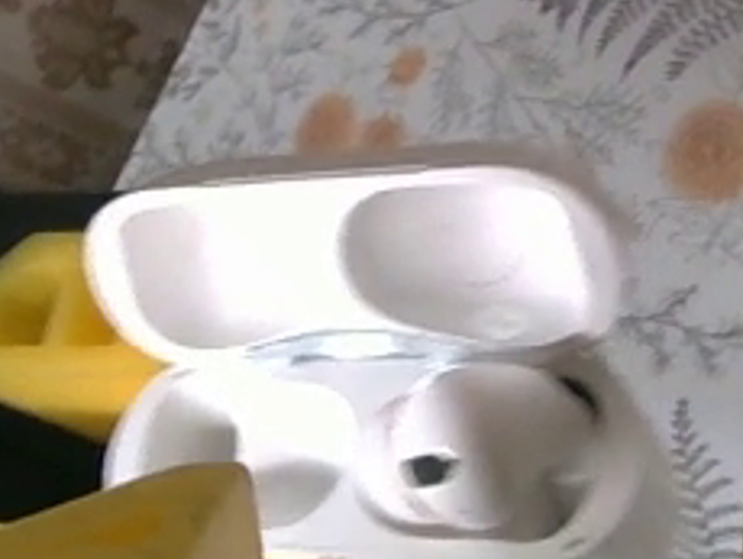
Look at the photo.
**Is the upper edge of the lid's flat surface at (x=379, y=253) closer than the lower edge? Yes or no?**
yes

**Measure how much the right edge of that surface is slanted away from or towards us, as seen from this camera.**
towards by 26 deg

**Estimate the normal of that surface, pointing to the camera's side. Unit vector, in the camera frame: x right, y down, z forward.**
(-0.39, 0.49, -0.78)

